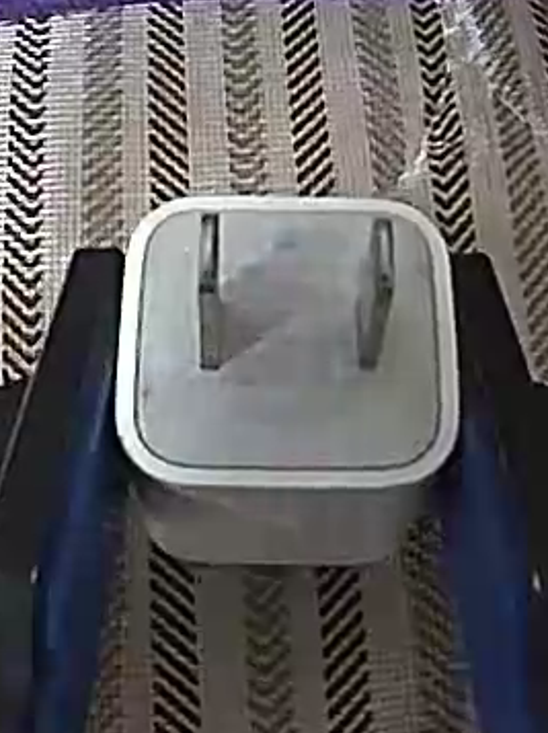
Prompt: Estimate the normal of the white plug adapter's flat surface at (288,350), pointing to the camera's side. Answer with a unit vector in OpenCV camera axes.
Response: [0.01, -0.38, -0.92]

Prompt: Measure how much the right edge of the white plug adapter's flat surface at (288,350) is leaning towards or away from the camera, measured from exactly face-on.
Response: 1° away from the camera.

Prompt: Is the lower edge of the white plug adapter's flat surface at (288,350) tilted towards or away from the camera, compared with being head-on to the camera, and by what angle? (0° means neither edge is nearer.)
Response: 23° towards the camera.

